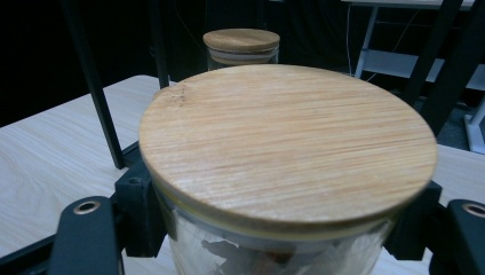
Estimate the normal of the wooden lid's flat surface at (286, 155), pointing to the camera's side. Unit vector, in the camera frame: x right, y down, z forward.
(0.02, -0.79, -0.62)
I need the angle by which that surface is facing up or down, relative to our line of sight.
up by 48°
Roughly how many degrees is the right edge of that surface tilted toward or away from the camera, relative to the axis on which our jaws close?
away from the camera by 1°
